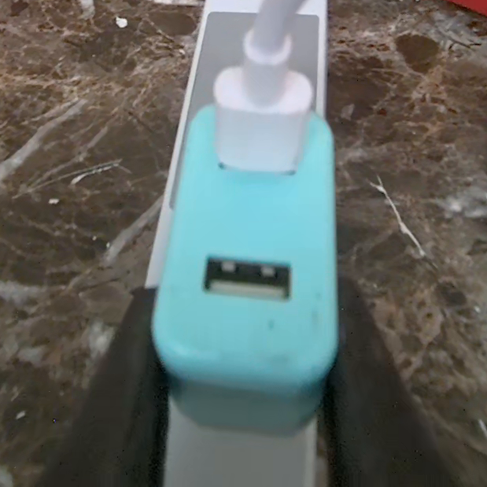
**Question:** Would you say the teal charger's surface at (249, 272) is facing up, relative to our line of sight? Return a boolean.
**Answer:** True

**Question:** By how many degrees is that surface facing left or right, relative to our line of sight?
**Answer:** 2° left.

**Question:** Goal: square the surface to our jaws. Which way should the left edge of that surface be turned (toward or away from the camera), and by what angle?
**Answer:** Turn it 2° toward the camera.

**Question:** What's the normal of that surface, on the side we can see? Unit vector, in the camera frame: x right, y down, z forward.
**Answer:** [-0.04, -0.31, -0.95]

